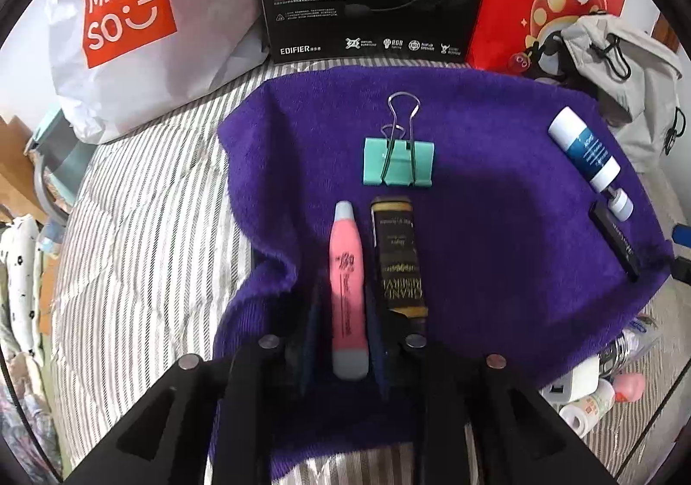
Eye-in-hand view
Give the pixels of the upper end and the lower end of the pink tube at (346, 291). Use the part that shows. (341, 201) and (352, 380)
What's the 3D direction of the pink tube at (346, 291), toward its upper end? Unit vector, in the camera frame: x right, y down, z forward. x=-0.06, y=-0.92, z=0.39
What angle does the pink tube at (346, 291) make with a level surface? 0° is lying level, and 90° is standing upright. 1°
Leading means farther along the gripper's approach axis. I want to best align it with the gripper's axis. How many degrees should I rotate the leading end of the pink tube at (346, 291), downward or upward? turn it down by 48°
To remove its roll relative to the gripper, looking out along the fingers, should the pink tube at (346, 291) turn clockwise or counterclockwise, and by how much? turn it CW by 4°
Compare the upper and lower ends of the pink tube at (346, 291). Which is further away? upper
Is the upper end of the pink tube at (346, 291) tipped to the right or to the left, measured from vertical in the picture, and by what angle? left by 3°
